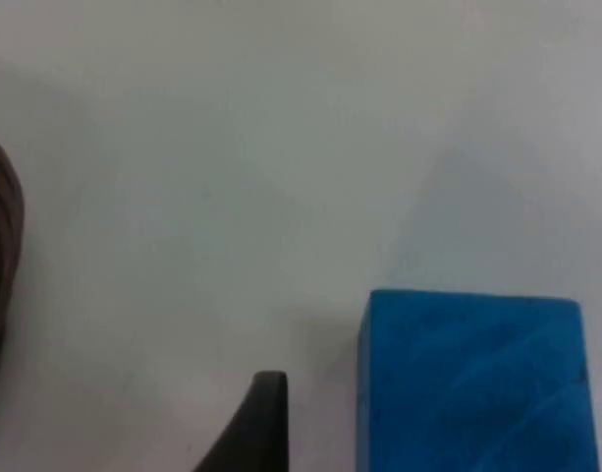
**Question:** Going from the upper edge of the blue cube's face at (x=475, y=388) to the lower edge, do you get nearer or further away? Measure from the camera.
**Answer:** Nearer.

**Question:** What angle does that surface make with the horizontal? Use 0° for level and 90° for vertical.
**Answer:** 0°.

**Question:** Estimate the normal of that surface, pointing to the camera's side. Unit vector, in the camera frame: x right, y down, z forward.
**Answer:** [-0.03, -0.37, -0.93]

